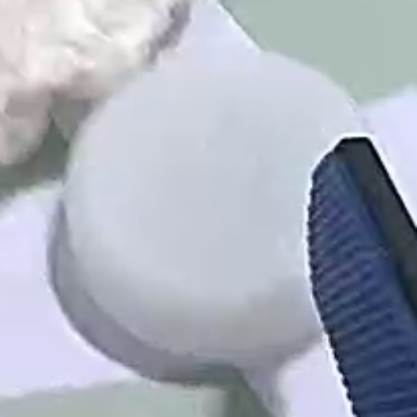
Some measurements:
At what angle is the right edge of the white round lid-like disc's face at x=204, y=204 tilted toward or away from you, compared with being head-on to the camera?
4° away
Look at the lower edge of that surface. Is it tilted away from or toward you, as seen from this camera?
toward
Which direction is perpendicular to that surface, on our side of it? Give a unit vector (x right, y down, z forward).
[0.07, -0.30, -0.95]
